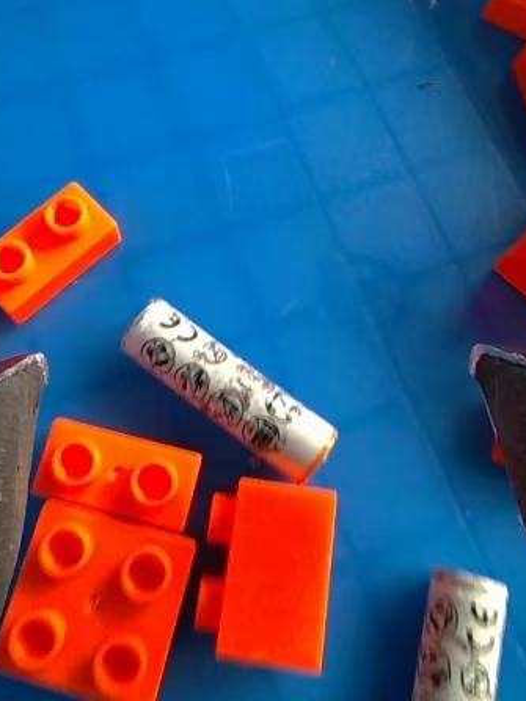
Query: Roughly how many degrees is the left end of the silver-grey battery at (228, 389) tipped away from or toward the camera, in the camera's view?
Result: 6° away.
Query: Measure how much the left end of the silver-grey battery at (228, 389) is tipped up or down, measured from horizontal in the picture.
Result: 39° up.
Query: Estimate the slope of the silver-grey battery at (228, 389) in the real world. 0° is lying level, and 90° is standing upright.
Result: 1°.
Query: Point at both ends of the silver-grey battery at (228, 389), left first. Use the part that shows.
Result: (137, 317) and (322, 464)
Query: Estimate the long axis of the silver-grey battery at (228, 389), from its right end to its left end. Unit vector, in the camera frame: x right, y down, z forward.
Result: (-0.79, -0.61, 0.10)
